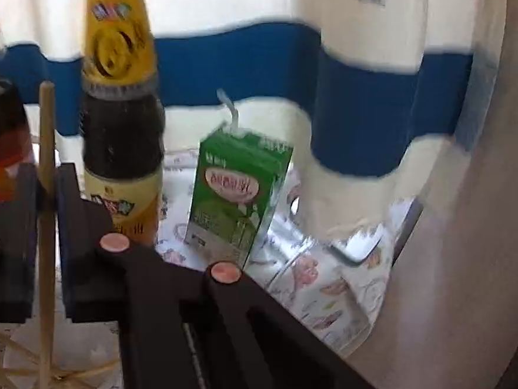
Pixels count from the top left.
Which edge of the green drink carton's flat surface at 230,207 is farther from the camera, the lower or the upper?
the lower edge
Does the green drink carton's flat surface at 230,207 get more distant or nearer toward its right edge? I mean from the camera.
nearer
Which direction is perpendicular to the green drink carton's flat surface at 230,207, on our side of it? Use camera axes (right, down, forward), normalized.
[-0.41, 0.49, -0.77]
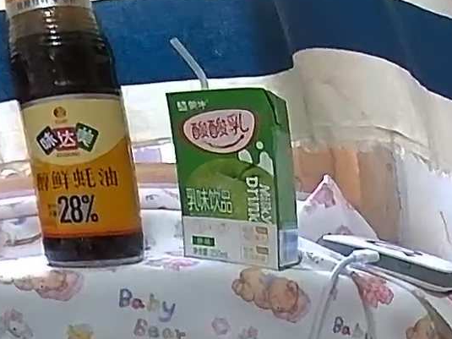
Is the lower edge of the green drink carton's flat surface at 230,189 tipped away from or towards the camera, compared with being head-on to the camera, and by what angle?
1 deg towards the camera
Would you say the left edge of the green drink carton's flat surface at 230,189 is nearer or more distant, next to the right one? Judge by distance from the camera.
more distant
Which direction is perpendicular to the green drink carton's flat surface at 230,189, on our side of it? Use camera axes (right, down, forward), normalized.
[-0.41, -0.05, -0.91]
